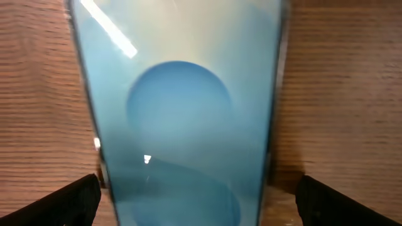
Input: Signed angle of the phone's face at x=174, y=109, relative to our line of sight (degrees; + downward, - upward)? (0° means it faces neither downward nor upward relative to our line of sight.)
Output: 20
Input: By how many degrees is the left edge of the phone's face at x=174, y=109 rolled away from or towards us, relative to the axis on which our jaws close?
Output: 2° away from us
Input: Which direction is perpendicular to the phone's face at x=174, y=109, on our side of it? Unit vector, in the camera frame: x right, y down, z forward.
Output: (-0.03, 0.35, -0.94)
